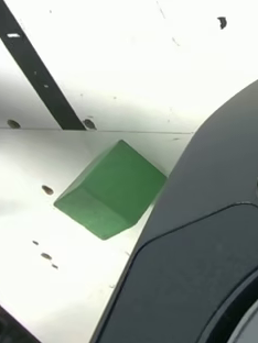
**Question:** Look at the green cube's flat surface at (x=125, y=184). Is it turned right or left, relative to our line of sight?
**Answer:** right

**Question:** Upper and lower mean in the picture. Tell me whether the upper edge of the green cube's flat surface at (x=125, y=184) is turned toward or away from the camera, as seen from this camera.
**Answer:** away

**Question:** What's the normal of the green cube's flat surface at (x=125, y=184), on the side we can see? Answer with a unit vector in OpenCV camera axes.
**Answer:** (0.43, -0.29, -0.86)

